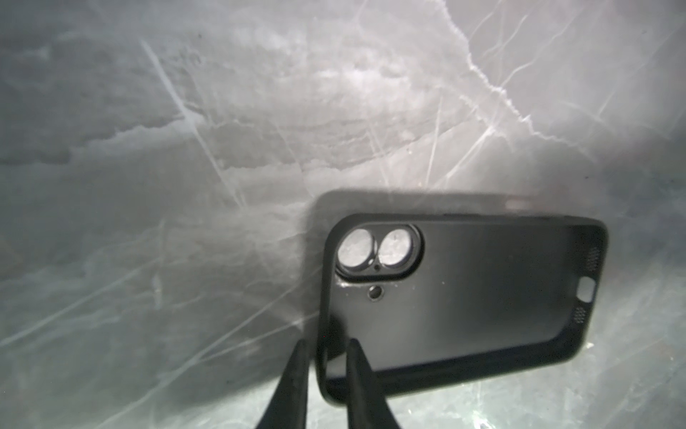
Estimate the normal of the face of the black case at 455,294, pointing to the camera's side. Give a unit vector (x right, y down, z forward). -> (0.30, 0.17, -0.94)
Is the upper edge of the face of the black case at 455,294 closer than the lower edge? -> Yes.
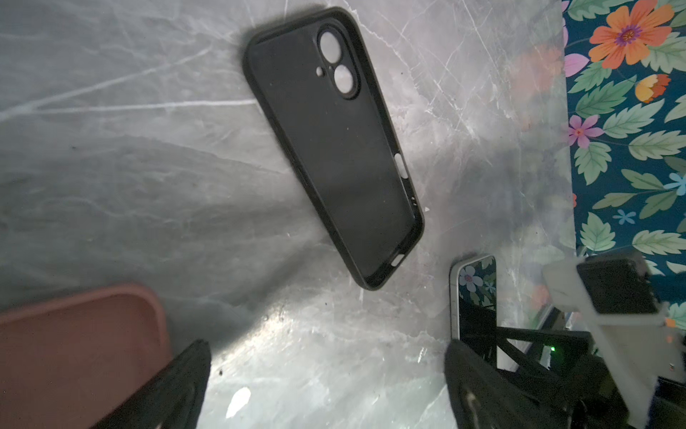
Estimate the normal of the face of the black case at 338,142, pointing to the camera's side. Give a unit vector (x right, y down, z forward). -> (0.60, 0.01, -0.80)
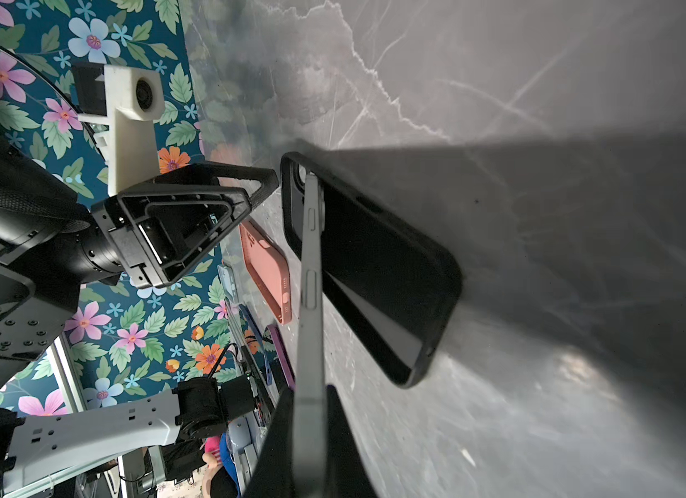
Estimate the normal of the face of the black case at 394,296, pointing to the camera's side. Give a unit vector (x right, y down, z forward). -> (-0.82, 0.24, -0.53)
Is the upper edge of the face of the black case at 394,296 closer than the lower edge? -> Yes.
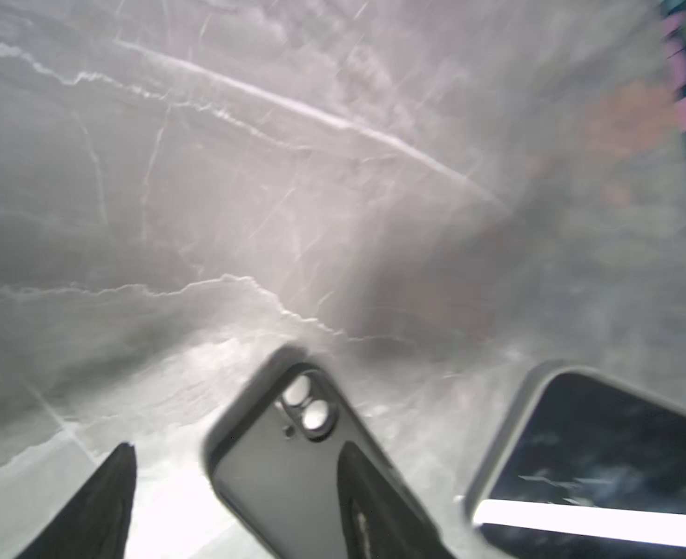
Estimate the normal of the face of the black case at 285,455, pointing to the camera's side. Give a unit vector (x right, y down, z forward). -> (0.63, -0.02, -0.78)
